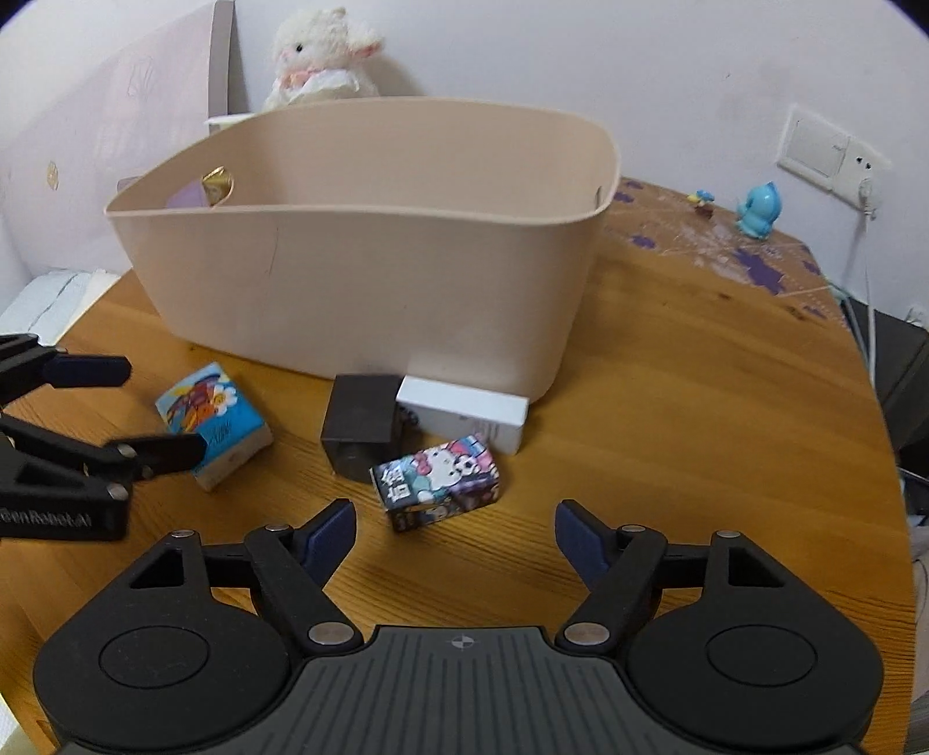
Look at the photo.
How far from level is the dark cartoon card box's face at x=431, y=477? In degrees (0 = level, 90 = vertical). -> 4°
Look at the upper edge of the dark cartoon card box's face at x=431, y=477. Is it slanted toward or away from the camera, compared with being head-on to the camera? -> away from the camera
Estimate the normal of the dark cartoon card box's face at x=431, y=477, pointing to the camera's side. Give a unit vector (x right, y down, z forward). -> x=0.02, y=-0.62, z=-0.78
